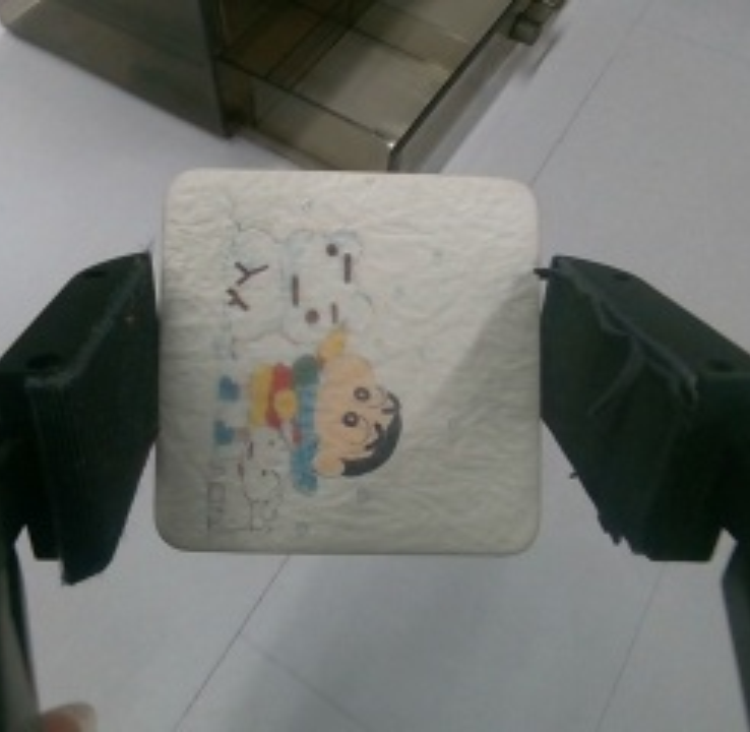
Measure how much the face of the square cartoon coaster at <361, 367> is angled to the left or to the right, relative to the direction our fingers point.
To the right by 2°.
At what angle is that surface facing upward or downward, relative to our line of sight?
Upward by 8°.
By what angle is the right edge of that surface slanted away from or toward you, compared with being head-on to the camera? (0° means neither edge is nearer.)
Away from me by 7°.
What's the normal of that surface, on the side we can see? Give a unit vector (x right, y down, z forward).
[0.14, -0.13, -0.98]
